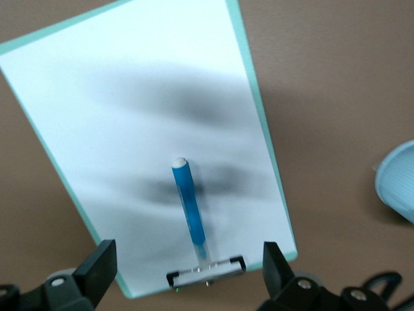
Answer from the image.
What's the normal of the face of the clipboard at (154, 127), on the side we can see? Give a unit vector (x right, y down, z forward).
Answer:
(-0.01, 0.31, -0.95)
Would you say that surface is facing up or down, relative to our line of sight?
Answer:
Down
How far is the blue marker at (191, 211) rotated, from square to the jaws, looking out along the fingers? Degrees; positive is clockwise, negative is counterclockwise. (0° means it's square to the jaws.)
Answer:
-10
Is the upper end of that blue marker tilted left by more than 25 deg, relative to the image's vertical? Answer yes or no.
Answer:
No
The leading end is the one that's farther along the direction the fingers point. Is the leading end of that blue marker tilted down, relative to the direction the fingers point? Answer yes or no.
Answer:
Yes
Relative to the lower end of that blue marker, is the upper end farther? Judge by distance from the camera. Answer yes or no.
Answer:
No
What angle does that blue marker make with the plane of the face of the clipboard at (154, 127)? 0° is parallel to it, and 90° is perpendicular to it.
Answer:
5 deg
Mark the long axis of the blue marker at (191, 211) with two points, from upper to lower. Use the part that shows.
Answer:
(178, 158) and (206, 267)
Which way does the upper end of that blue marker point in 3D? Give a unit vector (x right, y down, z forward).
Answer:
(-0.18, -0.90, -0.39)
